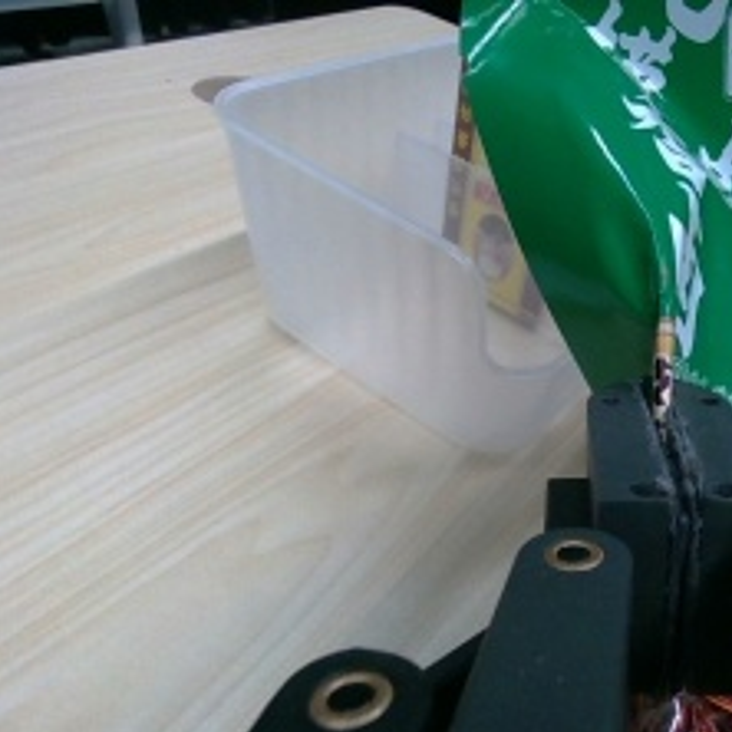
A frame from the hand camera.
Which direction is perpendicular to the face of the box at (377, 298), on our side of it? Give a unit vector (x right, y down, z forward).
(-0.70, 0.56, -0.45)
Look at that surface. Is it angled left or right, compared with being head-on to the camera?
Left.
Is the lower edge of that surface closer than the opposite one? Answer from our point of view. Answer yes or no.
No.
